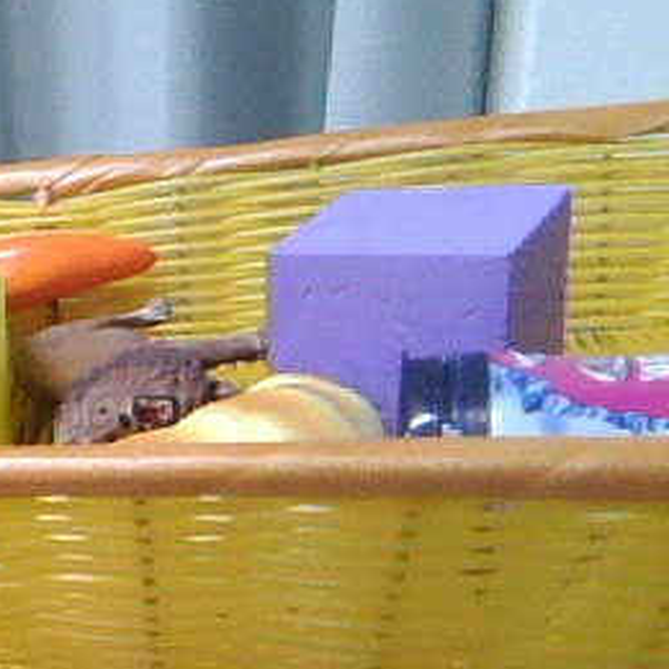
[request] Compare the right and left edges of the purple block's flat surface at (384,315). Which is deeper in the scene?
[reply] The left edge
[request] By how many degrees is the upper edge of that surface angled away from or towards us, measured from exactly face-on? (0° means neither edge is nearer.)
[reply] Towards us by 11 deg
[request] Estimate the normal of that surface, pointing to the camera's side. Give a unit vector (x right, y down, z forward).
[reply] x=-0.30, y=0.20, z=-0.93
